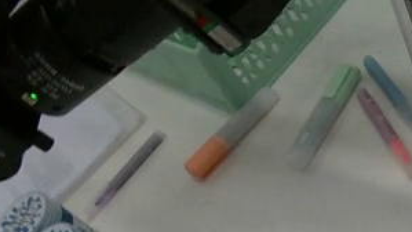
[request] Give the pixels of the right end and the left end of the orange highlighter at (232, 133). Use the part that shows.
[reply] (274, 91) and (190, 174)
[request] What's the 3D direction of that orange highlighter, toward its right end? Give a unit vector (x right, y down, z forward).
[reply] x=0.69, y=-0.66, z=0.29
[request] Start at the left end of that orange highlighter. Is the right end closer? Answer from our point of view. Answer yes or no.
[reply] No
